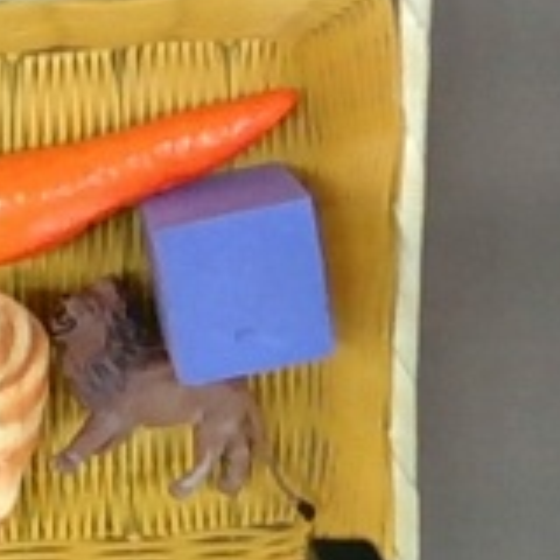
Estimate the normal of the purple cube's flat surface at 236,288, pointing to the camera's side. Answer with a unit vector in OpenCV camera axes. x=0.10, y=0.28, z=-0.95
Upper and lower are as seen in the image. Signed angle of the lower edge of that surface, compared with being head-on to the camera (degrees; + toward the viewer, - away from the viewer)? -17
